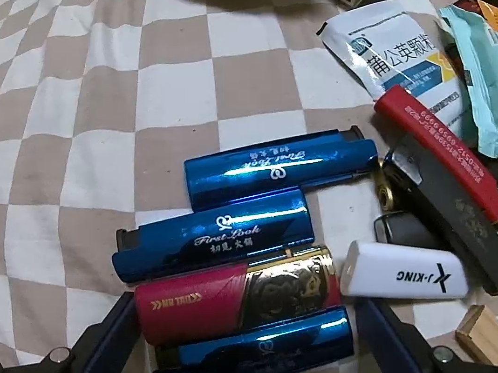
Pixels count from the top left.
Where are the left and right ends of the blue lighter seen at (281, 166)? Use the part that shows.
(186, 187) and (376, 148)
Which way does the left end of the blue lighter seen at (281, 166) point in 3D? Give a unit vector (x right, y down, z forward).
x=-0.98, y=0.22, z=-0.04
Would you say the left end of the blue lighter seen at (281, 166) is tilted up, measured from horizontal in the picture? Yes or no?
no
